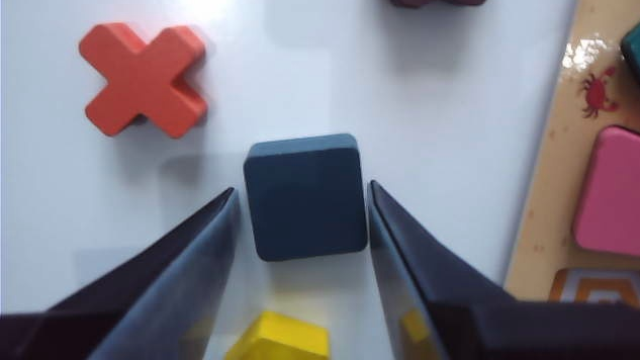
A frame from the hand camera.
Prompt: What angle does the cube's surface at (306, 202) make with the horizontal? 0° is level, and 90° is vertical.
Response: 3 deg

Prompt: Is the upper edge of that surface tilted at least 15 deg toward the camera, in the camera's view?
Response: yes

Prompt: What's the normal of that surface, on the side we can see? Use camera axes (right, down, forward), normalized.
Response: x=-0.03, y=0.35, z=-0.94

